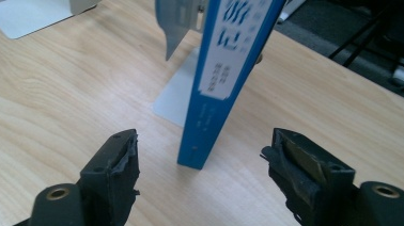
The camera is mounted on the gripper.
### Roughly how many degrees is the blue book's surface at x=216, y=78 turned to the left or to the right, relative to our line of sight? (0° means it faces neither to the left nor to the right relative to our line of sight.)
Left by 13 deg.

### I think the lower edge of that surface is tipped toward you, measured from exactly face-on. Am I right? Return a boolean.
False

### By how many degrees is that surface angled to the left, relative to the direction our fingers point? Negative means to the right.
18

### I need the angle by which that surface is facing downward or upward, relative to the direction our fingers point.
Down by 40 deg.

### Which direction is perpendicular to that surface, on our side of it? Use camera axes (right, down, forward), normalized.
(-0.20, 0.78, -0.59)

